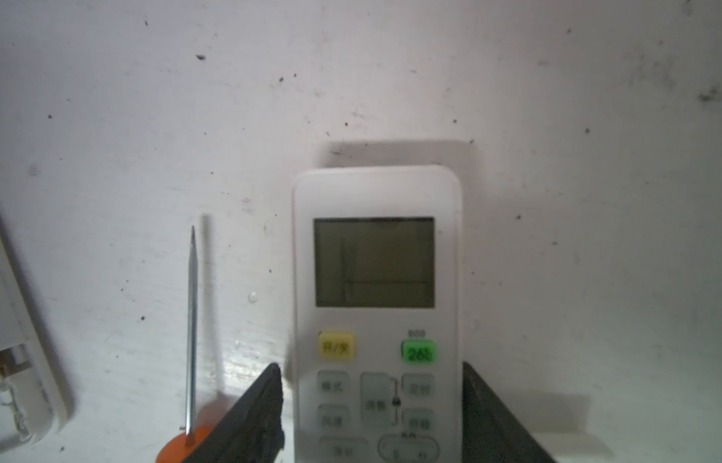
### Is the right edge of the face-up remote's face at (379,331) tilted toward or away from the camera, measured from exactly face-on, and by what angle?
2 degrees toward the camera

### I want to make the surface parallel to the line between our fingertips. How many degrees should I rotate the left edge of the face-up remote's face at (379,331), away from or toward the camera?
turn it 5 degrees toward the camera

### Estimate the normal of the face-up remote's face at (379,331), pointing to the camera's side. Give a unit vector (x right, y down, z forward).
[-0.10, 0.05, -0.99]

